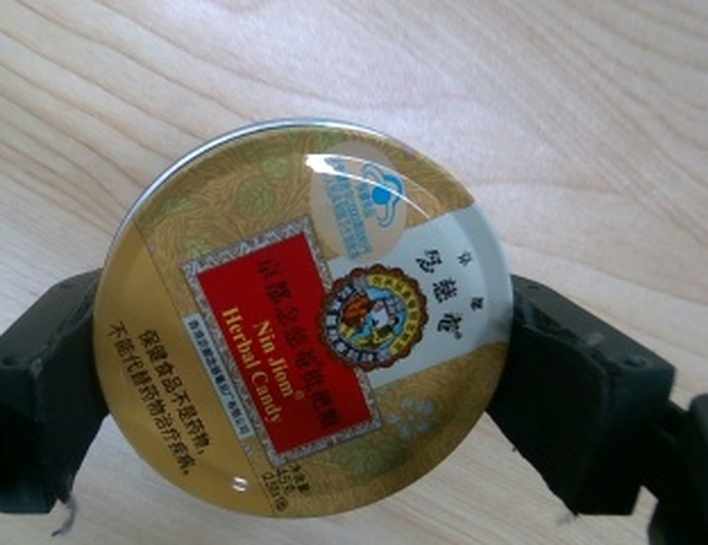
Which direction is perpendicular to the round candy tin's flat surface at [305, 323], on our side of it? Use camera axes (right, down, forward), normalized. (0.22, 0.27, -0.94)
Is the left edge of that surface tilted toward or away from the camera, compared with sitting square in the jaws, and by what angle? 1° toward
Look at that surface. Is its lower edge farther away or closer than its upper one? farther away
